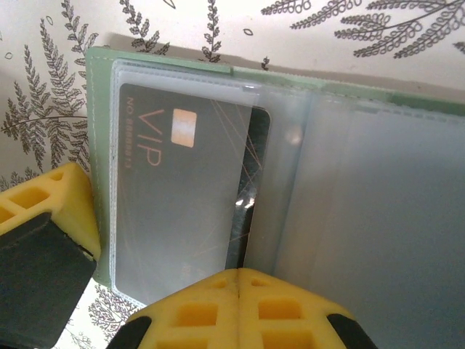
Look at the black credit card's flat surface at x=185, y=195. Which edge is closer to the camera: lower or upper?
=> upper
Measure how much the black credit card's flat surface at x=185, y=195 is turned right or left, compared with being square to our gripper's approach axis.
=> 26° left
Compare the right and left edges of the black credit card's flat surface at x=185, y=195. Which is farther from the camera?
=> left
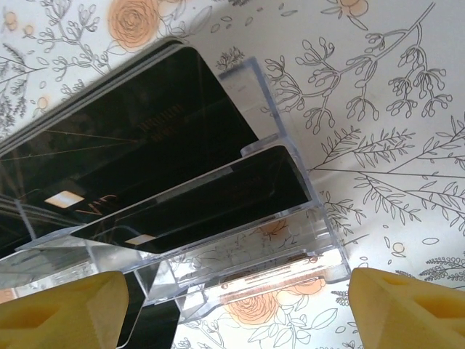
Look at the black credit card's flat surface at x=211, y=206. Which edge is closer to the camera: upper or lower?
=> upper
